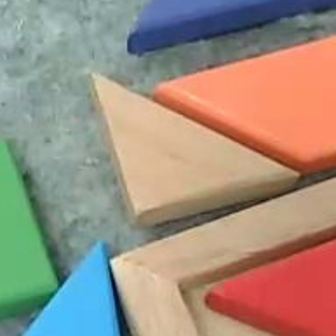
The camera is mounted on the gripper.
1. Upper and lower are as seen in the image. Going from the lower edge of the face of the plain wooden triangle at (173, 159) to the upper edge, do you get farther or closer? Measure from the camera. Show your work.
Normal (right, down, forward): (0.19, -0.54, -0.82)
Result: Farther.
